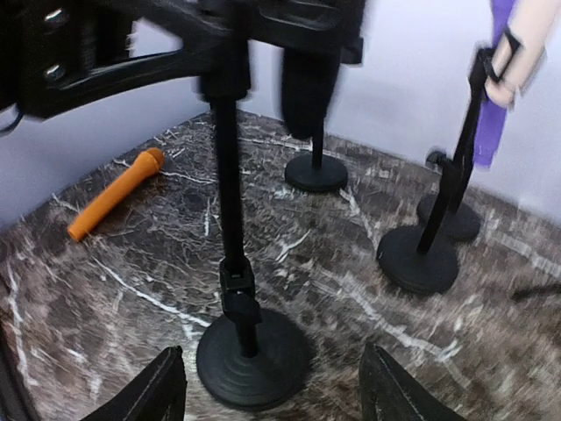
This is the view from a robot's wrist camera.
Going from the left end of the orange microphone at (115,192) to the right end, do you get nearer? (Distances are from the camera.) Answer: no
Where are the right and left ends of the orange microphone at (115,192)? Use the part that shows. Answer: (161,151) and (71,236)
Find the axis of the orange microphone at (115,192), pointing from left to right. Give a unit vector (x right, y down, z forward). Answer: (0.39, -0.65, 0.65)
